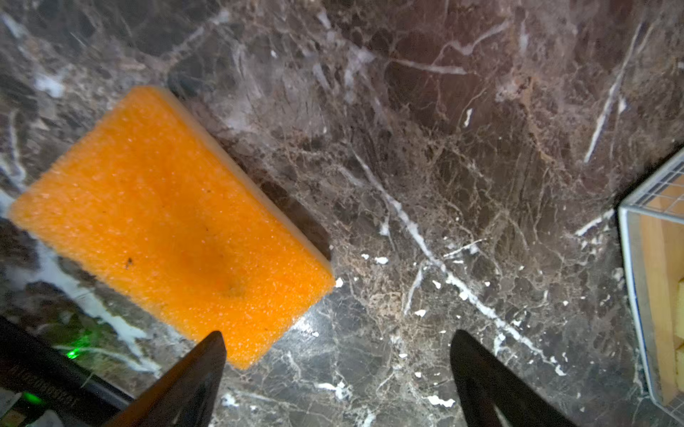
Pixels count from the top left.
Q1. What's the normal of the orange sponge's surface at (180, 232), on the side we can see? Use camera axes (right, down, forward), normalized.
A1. (0.27, 0.29, -0.92)

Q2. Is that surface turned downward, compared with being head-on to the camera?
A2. yes

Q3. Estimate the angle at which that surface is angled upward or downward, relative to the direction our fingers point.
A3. up by 11 degrees

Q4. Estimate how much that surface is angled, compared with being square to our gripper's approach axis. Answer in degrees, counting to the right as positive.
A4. 13

